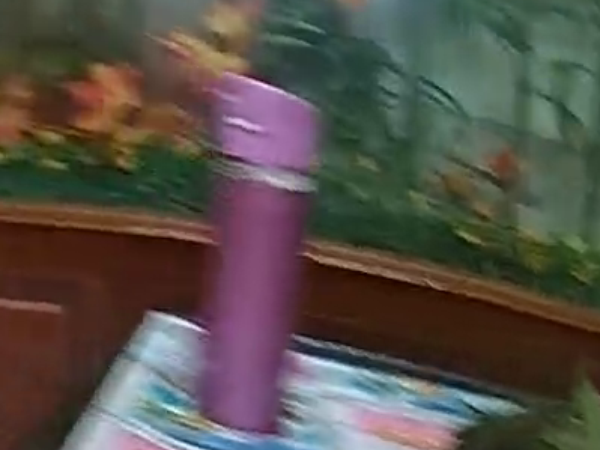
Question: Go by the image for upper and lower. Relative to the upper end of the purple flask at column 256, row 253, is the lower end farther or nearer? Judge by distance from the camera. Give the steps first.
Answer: Ends: lower column 233, row 429; upper column 270, row 79
Axis, upper to lower (right, down, forward): x=-0.15, y=0.97, z=0.17
Result: farther

